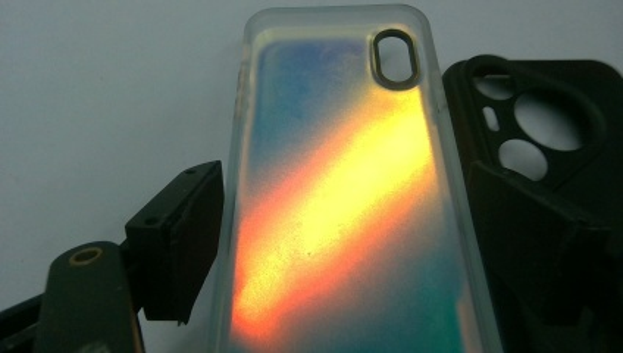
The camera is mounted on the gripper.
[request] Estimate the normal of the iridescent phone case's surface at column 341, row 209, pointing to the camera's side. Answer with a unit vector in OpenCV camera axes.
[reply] [-0.05, -0.35, -0.93]
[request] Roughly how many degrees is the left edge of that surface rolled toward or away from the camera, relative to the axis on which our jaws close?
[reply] away by 3 deg
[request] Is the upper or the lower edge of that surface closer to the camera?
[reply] lower
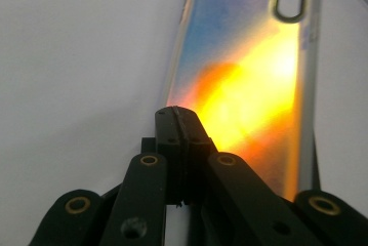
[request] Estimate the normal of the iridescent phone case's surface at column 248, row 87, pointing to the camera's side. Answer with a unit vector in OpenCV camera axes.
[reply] [0.35, -0.26, -0.90]
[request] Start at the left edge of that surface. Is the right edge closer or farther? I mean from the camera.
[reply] farther
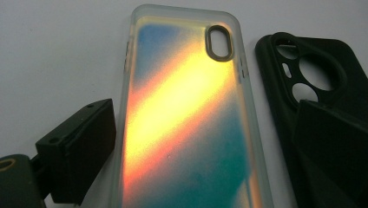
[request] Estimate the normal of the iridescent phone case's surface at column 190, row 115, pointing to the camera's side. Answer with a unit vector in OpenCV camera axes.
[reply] [0.15, -0.41, -0.90]
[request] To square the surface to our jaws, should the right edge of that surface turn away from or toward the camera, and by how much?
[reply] turn it toward the camera by 8 deg
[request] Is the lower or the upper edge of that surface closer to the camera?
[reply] lower
